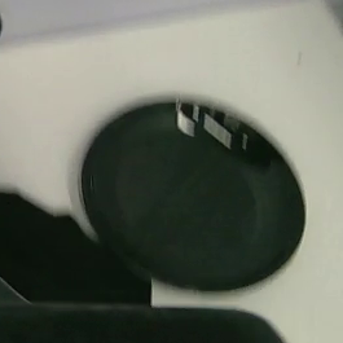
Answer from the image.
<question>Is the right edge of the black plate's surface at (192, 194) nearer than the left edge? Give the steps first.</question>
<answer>Normal (right, down, forward): [0.31, -0.37, -0.87]
Result: no</answer>
